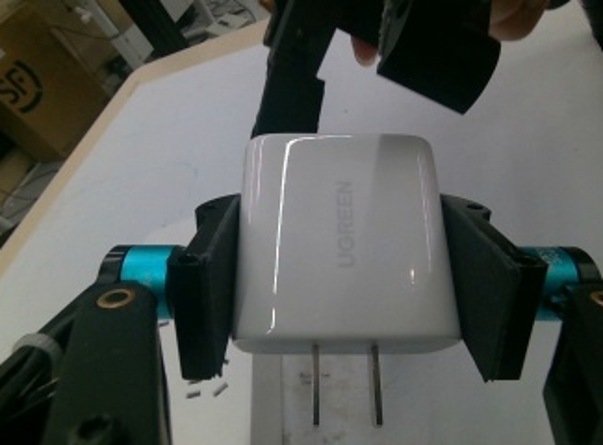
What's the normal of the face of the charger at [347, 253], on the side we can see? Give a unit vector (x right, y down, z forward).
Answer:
x=0.01, y=-0.42, z=-0.91
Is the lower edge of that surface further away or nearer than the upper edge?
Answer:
Nearer.
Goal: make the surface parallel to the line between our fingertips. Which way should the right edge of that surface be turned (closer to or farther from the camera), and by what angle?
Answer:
Turn it closer to the camera by 1 degree.
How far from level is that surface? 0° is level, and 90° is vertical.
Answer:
29 degrees.
